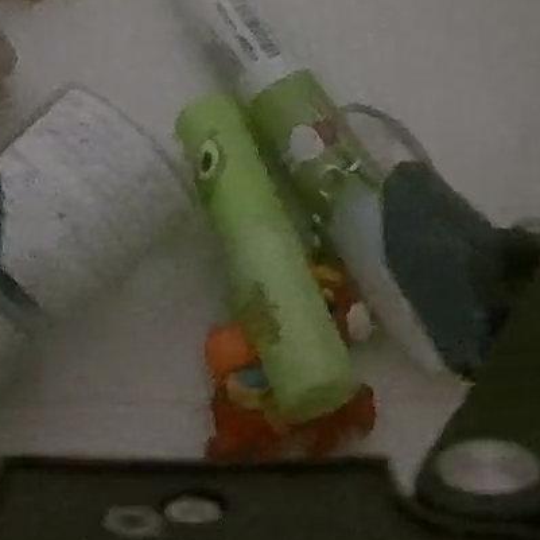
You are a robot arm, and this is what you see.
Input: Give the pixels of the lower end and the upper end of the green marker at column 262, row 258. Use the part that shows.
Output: column 321, row 415 and column 203, row 99
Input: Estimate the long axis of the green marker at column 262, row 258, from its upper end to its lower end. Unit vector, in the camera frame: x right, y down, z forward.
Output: (0.31, 0.82, -0.49)
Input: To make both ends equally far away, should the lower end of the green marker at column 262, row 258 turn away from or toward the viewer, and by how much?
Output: turn it away from the viewer by 31°
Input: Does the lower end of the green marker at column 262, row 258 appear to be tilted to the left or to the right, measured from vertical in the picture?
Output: to the right
